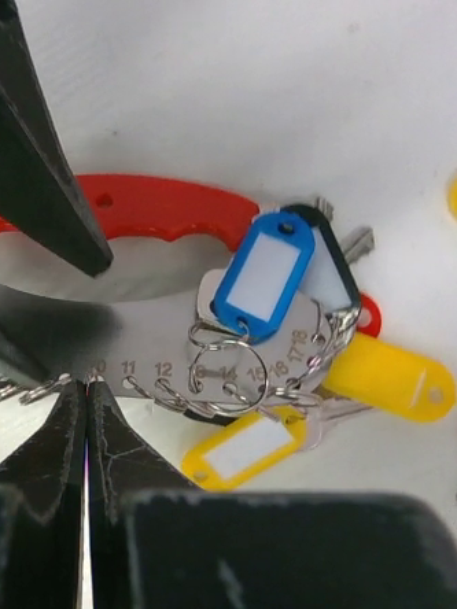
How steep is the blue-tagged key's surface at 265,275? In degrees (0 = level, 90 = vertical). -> 21°
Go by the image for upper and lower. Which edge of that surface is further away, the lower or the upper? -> the upper edge
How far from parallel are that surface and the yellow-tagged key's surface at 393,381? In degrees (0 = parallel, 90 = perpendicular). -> 19°
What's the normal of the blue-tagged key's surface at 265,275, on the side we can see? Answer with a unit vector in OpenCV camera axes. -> x=0.14, y=-0.39, z=-0.91
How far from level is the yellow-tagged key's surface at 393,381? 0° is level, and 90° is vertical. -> 7°
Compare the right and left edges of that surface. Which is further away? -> the right edge
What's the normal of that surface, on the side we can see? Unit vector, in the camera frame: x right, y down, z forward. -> x=0.15, y=-0.07, z=-0.99
